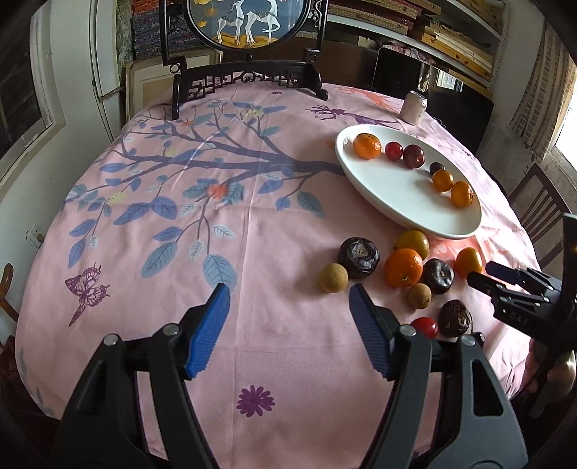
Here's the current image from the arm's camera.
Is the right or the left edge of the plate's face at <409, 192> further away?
The right edge
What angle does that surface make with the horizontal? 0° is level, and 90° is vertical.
1°
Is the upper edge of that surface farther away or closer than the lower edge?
Farther away
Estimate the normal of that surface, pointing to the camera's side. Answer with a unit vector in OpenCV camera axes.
[0.10, -0.59, -0.80]
